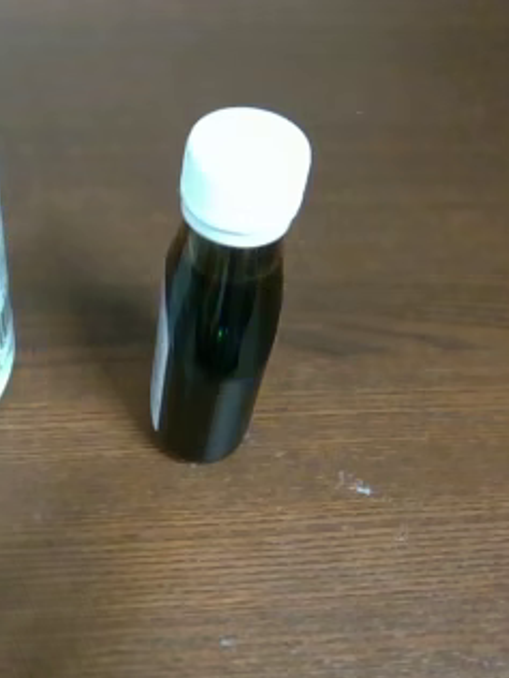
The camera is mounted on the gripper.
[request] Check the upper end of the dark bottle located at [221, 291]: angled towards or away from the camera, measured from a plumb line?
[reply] away
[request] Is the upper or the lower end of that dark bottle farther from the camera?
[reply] lower
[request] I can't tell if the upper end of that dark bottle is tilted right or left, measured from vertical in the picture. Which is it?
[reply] right
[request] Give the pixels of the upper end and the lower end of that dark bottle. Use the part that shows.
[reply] [255, 109] and [189, 460]
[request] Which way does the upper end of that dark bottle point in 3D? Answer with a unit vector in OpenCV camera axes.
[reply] (0.18, -0.76, -0.62)
